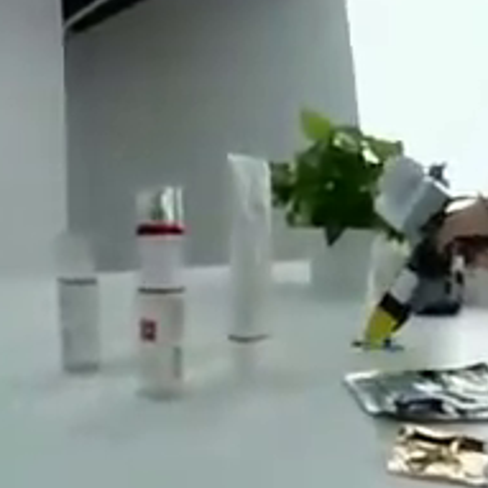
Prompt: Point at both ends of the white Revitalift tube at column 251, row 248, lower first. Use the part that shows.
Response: column 247, row 343 and column 251, row 154

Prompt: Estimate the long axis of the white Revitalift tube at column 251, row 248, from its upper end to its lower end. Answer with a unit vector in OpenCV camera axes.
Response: [-0.03, 1.00, -0.02]

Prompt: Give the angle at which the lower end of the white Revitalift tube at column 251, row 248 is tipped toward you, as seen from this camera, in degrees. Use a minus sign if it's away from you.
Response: 1

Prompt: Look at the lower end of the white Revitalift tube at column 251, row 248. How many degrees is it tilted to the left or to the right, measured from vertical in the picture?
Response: left by 1 degree

